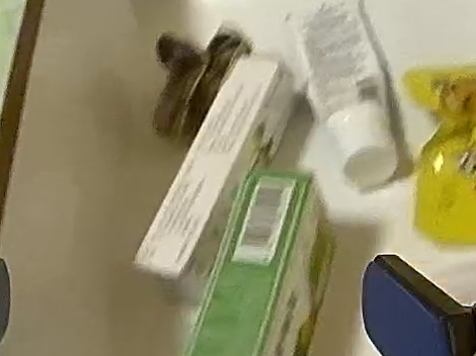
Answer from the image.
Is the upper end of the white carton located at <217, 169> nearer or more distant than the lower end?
More distant
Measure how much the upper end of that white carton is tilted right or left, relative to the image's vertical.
Right by 29°
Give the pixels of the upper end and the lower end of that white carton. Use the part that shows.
<278, 60> and <155, 279>
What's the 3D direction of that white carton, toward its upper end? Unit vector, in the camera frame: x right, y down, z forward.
x=0.42, y=-0.77, z=0.48
